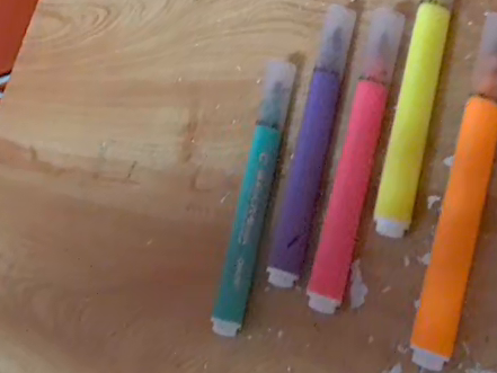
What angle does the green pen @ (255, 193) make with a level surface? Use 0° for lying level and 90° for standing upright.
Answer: 2°
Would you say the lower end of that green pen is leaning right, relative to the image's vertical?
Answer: no
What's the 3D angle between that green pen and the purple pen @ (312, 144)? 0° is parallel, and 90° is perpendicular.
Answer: 5°
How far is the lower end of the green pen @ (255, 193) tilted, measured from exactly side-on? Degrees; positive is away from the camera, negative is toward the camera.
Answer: -13
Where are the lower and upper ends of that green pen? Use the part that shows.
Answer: (224, 335) and (284, 60)
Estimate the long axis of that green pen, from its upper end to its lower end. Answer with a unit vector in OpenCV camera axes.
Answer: x=-0.23, y=0.95, z=-0.23
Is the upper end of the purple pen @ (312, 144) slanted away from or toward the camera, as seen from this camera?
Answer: away
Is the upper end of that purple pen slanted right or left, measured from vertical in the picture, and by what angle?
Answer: right by 13°
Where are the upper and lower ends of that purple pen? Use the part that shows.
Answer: (343, 6) and (280, 287)
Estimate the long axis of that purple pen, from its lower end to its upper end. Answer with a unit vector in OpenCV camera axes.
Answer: x=0.26, y=-0.95, z=0.15
